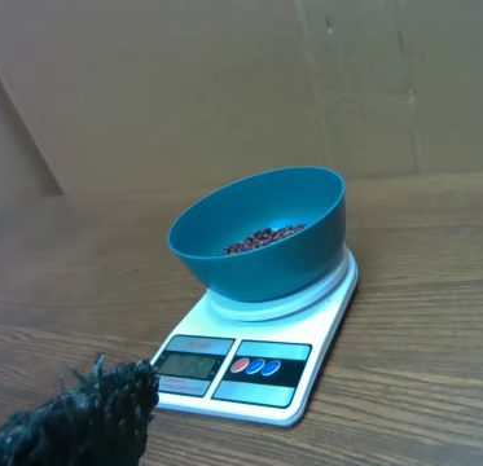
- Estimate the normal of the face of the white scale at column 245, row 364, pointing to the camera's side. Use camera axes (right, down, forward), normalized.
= x=-0.38, y=-0.78, z=-0.50
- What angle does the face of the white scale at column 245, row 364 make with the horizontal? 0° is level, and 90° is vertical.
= 7 degrees
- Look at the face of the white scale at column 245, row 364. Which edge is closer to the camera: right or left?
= the right edge
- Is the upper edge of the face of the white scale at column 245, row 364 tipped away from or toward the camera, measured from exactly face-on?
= away from the camera
